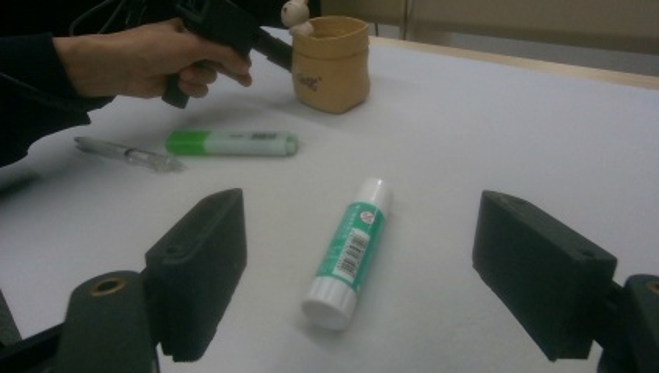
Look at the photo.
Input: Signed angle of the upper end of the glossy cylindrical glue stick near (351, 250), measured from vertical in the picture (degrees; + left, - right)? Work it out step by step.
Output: Ends: upper (382, 180); lower (318, 325)
Result: -24
